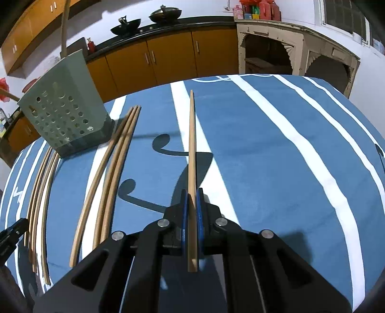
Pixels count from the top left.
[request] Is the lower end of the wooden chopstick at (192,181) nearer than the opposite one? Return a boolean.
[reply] True
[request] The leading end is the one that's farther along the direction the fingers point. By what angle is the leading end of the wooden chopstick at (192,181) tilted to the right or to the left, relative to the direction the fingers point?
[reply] 0°.
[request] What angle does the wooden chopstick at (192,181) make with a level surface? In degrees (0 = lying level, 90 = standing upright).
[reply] 2°.
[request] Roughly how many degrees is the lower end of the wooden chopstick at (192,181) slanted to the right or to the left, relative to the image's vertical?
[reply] 0°.
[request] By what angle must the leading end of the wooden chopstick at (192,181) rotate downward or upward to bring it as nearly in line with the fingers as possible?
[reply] Turn it 34° down.
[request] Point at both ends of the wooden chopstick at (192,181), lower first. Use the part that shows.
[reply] (192,272) and (192,90)
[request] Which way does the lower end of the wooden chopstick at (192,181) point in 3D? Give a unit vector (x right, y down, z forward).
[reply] x=0.00, y=0.75, z=-0.66
